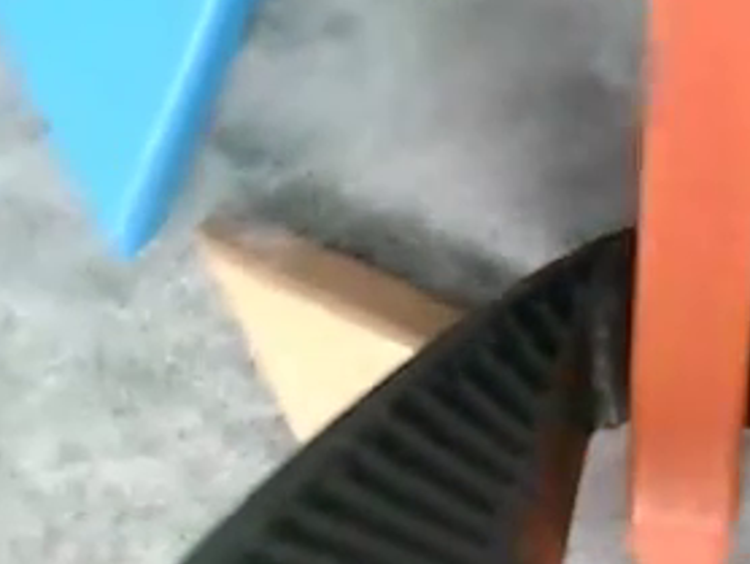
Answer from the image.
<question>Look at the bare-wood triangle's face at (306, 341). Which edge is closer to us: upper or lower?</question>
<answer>upper</answer>
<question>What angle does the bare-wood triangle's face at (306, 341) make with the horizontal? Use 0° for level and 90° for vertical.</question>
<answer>7°</answer>
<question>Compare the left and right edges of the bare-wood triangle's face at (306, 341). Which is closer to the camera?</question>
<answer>right</answer>
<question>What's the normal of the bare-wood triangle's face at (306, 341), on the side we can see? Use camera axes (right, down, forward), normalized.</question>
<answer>(-0.40, 0.53, -0.75)</answer>
